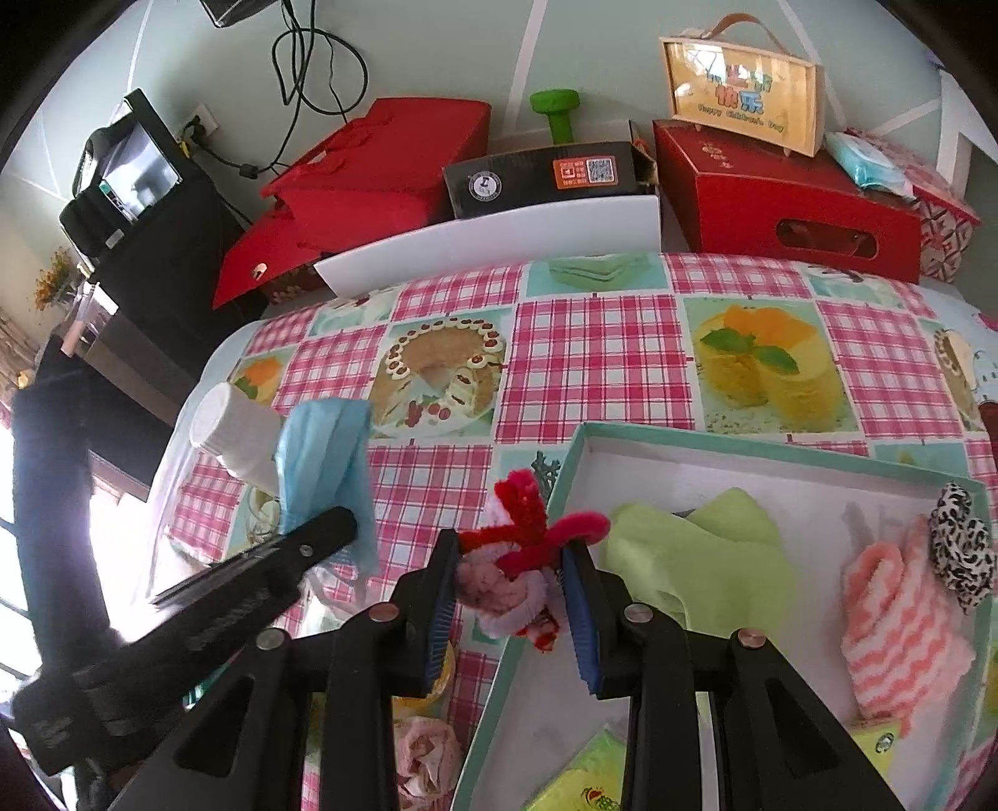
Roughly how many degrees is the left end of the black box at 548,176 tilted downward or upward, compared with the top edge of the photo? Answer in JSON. {"direction": "down", "degrees": 9}
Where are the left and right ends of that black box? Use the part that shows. 448,197 and 650,166
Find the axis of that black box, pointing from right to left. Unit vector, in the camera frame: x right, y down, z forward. x=-0.96, y=0.11, z=0.24
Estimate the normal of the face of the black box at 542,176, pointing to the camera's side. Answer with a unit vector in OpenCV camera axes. x=-0.12, y=0.61, z=-0.79
